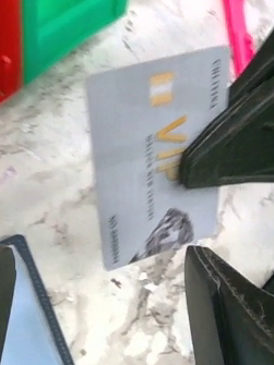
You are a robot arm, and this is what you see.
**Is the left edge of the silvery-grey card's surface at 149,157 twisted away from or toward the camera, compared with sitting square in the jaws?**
toward the camera

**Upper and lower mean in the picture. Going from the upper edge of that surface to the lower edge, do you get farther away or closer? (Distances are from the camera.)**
farther away

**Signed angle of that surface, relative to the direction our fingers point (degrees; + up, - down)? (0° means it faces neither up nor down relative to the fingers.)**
16

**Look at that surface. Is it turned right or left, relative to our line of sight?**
right

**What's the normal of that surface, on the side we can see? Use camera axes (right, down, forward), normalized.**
(0.41, 0.50, -0.76)

